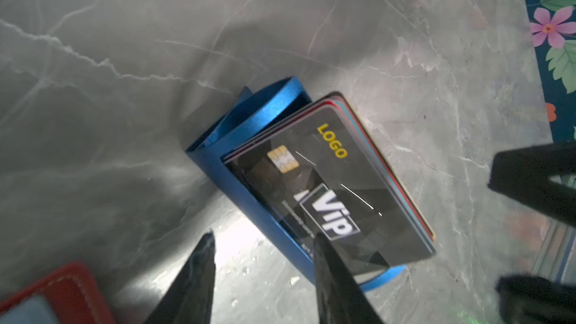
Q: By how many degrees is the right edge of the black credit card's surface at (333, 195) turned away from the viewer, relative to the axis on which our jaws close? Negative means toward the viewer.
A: -8
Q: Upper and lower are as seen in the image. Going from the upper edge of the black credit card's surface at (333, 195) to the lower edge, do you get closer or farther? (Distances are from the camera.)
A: Farther.
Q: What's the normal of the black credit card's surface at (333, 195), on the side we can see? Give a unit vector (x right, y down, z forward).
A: (-0.09, 0.63, -0.77)
